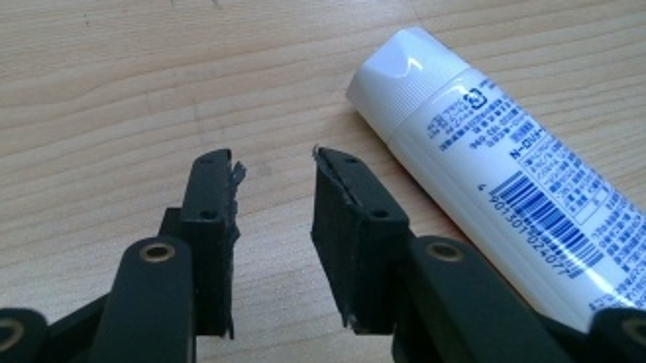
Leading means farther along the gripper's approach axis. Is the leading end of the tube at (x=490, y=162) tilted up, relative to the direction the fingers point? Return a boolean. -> true
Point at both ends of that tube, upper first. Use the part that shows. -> (x=381, y=47) and (x=633, y=311)
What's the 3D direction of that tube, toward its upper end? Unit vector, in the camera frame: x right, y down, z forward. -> [-0.61, -0.78, 0.12]
